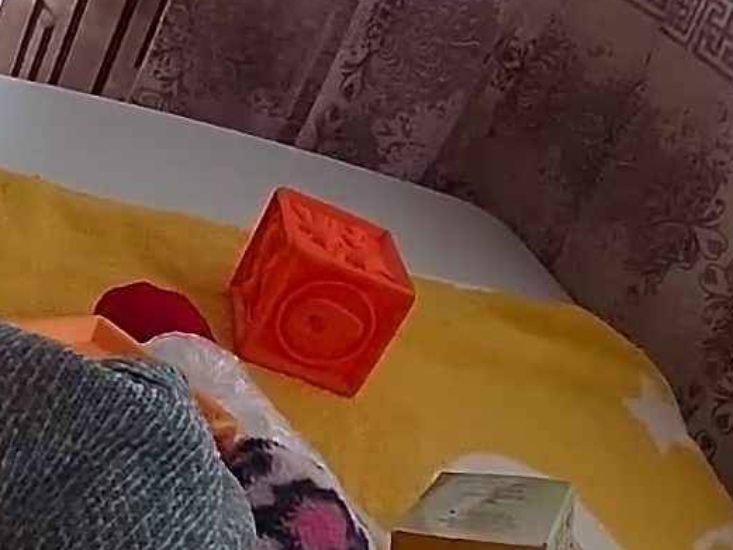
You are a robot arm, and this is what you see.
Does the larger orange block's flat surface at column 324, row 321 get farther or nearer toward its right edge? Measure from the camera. farther
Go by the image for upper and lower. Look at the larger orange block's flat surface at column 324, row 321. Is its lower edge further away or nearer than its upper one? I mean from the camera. further away
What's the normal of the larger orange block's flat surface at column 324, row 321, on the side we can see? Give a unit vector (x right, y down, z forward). x=0.21, y=0.42, z=-0.88
